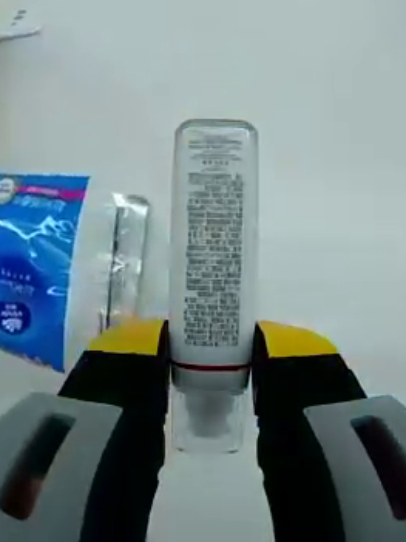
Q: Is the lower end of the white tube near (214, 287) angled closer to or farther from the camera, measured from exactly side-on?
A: farther from the camera
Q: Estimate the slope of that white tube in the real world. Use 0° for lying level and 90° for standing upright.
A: 13 degrees
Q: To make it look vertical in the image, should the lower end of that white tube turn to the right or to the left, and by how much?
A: turn it 2 degrees to the right
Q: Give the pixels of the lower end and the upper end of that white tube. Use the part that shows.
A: (207, 451) and (218, 120)
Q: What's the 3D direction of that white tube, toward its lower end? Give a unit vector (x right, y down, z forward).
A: [-0.03, 0.99, 0.15]
